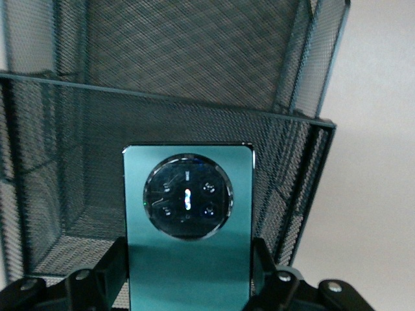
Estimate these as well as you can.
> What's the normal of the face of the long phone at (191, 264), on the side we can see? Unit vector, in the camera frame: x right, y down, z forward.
x=-0.03, y=0.15, z=-0.99
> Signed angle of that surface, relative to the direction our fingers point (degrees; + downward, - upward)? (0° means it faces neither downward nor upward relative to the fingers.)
2
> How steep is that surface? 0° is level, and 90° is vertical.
11°.
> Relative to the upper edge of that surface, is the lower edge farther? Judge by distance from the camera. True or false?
True.
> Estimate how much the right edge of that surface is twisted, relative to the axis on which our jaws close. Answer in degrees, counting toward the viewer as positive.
2
